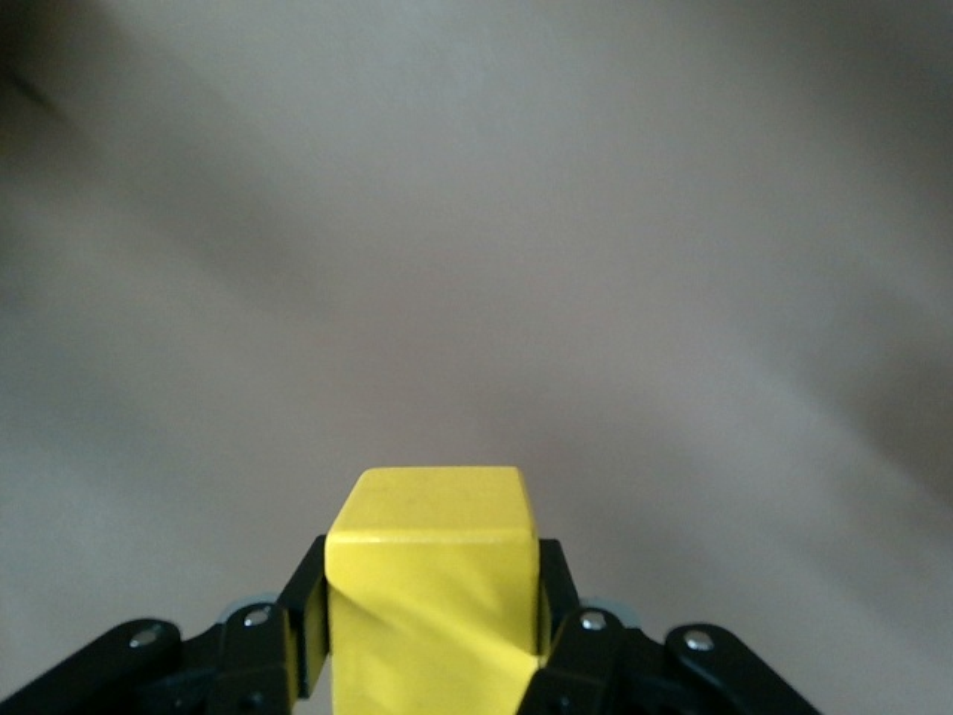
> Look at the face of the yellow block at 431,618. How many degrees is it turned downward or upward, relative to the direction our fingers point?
Up by 4°.
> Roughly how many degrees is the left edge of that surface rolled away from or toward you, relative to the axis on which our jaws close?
Away by 2°.
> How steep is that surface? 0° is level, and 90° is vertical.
11°.
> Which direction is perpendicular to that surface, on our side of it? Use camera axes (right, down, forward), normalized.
(-0.03, 0.04, -1.00)
